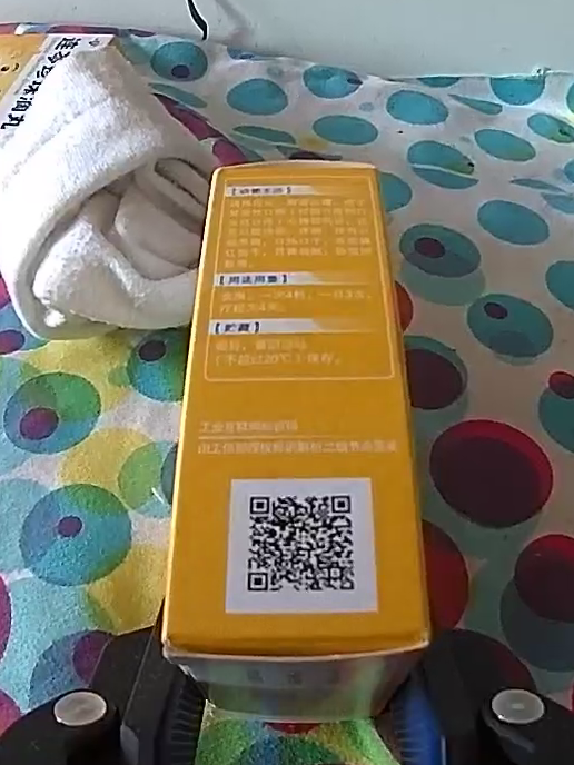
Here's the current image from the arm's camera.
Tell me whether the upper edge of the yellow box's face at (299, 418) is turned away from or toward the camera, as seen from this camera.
Away from the camera.
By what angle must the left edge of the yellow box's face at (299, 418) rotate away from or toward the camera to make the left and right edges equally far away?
Turn it toward the camera by 1°.
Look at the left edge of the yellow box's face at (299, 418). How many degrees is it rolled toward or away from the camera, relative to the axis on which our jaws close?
Away from the camera by 1°.
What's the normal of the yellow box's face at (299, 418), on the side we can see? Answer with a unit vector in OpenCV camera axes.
(-0.02, -0.60, -0.80)
